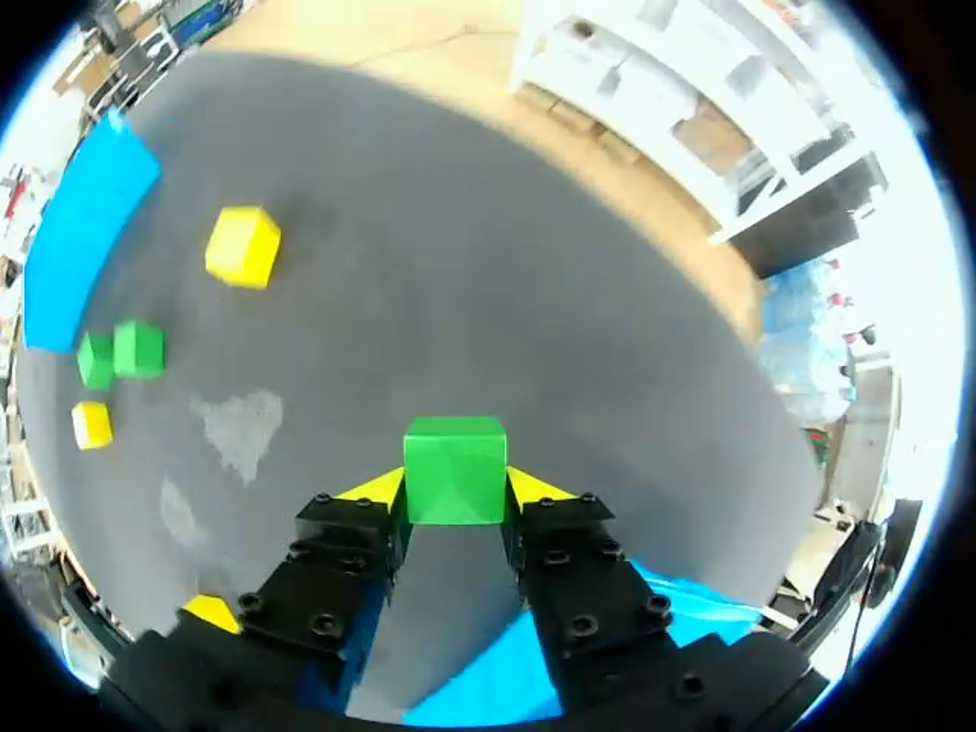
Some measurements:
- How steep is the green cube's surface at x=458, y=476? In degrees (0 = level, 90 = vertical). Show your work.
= Normal (right, down, forward): [0.10, -0.03, -0.99]
Up: [0.14, -0.06, -0.99]
Result: 3 degrees
